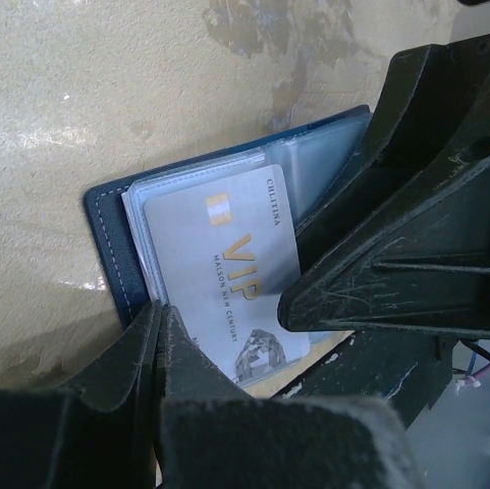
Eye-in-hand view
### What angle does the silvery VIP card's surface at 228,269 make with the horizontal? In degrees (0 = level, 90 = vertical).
24°

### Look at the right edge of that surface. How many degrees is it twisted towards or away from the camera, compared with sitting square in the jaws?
16° away

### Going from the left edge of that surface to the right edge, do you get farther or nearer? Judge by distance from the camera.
farther

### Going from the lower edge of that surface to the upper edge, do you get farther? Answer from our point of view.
no

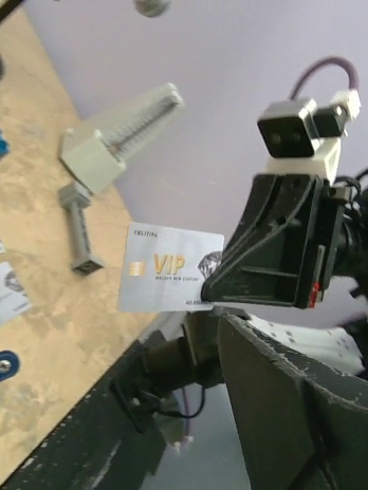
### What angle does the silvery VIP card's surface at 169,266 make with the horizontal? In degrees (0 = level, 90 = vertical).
45°

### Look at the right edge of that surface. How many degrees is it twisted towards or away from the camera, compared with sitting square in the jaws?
33° away

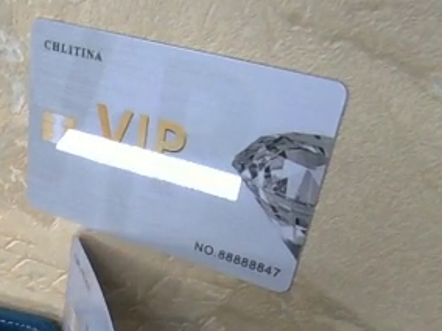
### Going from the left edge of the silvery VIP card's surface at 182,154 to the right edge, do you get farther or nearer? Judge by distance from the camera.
nearer

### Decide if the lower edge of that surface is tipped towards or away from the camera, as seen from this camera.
away

